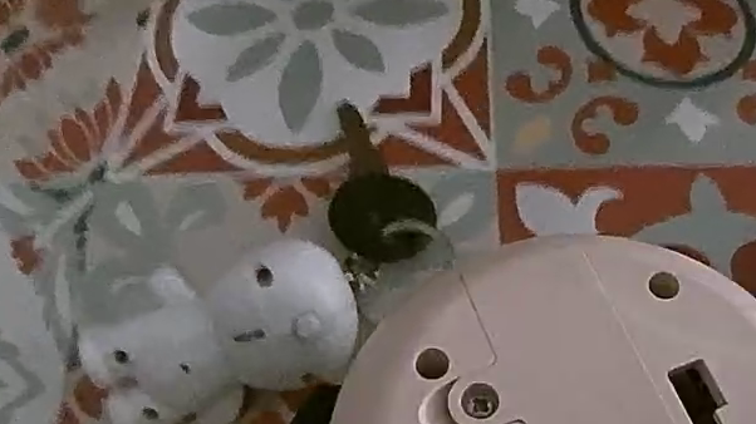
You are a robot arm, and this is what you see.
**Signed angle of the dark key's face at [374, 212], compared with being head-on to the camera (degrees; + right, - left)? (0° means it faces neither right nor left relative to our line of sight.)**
-1

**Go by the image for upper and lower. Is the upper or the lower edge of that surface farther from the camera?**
upper

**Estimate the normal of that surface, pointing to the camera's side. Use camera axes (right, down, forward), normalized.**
(-0.01, -0.55, -0.83)

